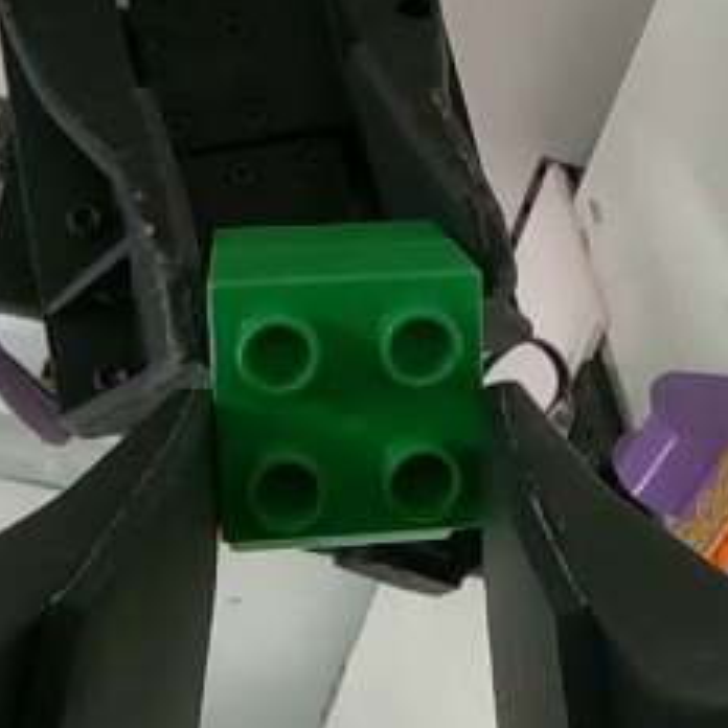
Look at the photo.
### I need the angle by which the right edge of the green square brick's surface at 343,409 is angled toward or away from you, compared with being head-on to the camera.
Away from me by 3 degrees

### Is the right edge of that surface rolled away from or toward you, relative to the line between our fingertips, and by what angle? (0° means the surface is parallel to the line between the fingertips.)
Away from me by 6 degrees

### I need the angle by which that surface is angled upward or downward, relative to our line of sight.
Downward by 12 degrees

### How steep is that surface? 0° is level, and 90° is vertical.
87 degrees

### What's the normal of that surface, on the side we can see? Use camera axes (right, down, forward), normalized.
x=0.06, y=0.17, z=-0.98

